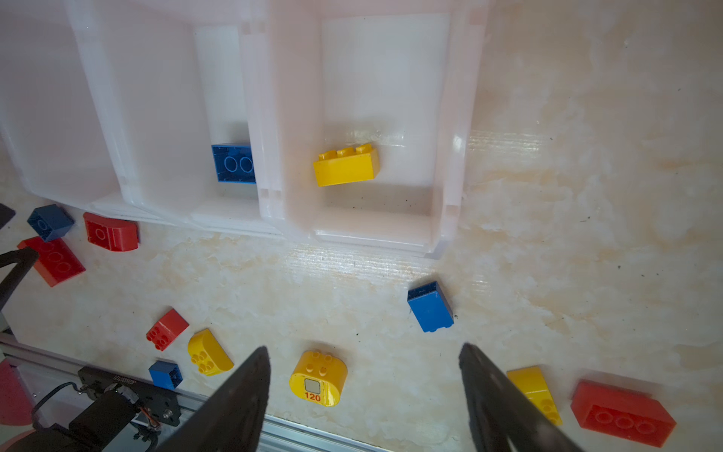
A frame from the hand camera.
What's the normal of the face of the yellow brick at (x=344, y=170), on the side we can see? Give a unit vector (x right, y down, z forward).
(-0.22, 0.37, -0.90)
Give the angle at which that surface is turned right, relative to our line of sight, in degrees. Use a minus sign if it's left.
-16
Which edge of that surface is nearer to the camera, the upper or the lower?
The upper edge.
